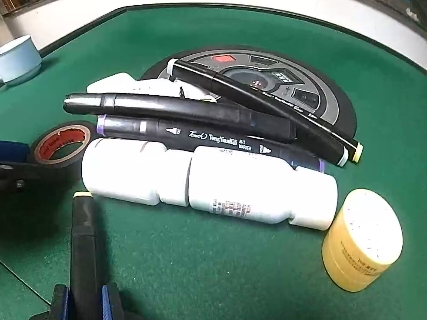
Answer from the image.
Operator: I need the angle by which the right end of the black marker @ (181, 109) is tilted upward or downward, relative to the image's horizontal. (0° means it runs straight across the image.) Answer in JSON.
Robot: {"direction": "down", "degrees": 8}
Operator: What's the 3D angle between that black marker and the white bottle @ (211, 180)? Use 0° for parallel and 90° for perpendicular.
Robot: 5 degrees
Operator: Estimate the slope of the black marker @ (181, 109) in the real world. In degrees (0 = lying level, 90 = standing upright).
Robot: 6 degrees
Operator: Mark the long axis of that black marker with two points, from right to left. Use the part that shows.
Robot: (296, 133) and (64, 102)
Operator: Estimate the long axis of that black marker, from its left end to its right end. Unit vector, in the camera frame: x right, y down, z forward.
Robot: (0.99, 0.17, 0.00)
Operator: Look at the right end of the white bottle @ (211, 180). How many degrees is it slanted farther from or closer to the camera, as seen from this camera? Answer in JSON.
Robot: {"direction": "closer", "degrees": 5}
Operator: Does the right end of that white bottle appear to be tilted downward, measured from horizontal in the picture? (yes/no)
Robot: yes
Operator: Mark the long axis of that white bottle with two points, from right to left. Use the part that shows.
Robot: (336, 207) and (82, 163)
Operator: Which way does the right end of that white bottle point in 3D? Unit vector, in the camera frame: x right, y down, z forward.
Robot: (0.99, 0.12, -0.08)
